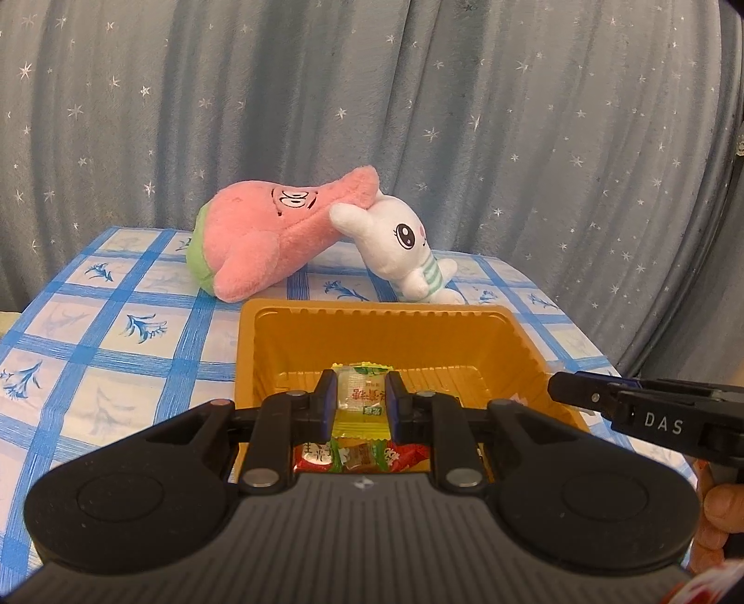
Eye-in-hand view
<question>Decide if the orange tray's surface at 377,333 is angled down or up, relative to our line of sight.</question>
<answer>down</answer>
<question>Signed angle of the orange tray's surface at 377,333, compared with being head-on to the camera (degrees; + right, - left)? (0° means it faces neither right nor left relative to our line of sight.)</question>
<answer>19</answer>
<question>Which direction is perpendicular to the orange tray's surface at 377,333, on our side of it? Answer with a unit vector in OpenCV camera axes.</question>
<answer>(0.27, 0.42, -0.87)</answer>
